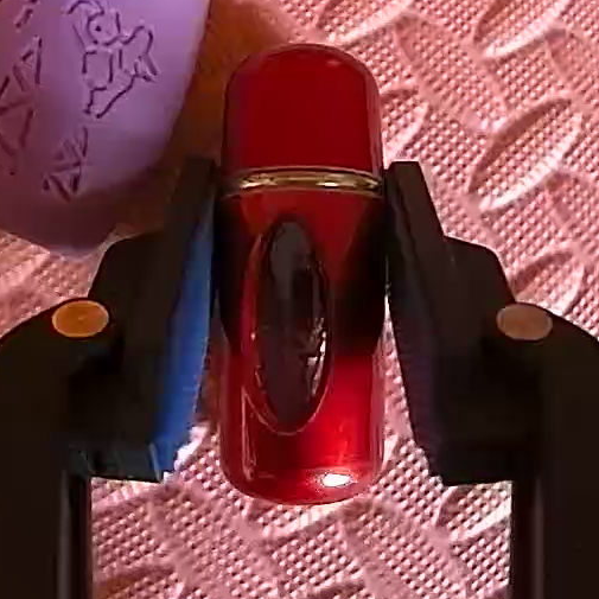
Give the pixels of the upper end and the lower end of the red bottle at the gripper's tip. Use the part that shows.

305,45 and 302,503

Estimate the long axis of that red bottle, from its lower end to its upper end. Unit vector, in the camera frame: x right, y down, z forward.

(0.01, -1.00, 0.01)

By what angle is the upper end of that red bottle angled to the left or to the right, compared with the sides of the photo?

0 degrees

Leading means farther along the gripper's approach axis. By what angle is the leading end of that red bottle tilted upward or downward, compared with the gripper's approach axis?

upward by 50 degrees

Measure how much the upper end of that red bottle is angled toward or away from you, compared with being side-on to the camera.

away from me by 3 degrees

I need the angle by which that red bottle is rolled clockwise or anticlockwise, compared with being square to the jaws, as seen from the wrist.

0 degrees

